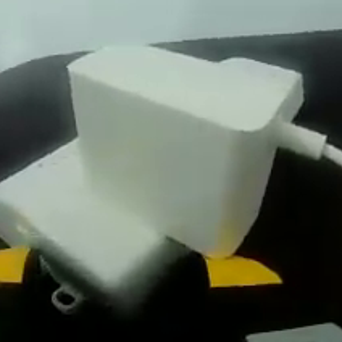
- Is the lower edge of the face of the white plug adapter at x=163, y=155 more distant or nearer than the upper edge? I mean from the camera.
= more distant
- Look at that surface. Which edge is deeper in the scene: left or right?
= left
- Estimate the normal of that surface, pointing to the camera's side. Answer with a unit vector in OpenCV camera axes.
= x=-0.54, y=0.54, z=-0.65
